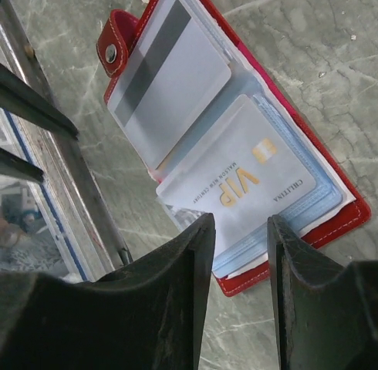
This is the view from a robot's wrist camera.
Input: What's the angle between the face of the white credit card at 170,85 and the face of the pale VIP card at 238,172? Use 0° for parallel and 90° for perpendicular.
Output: 5°.
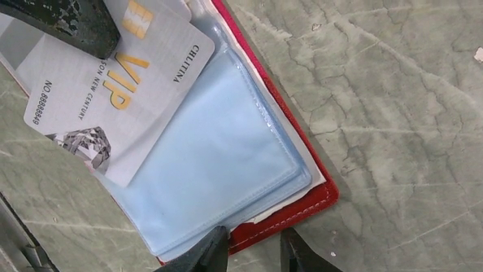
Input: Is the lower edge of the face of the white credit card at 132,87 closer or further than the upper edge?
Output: Further.
